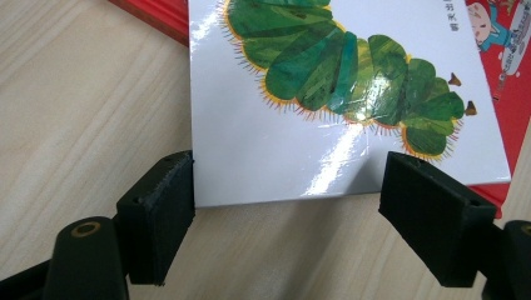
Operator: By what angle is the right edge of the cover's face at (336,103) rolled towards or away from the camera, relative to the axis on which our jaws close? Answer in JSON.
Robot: {"direction": "away", "degrees": 3}
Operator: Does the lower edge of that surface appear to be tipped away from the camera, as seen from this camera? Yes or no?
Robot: no
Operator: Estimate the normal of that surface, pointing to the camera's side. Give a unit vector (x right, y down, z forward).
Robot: x=0.05, y=-0.18, z=-0.98
